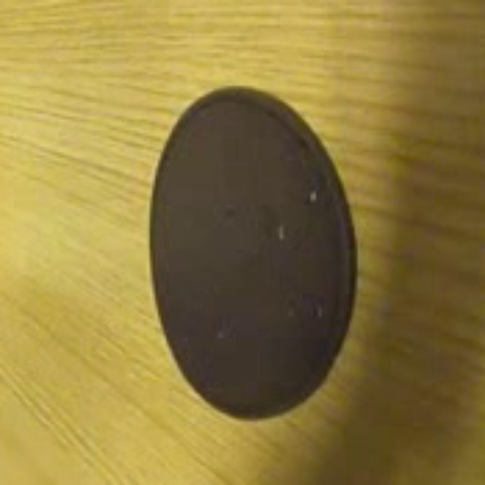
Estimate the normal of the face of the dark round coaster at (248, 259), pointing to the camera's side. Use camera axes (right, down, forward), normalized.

x=-0.77, y=0.09, z=-0.63

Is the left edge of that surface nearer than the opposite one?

no

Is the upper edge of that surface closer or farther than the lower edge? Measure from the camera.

closer

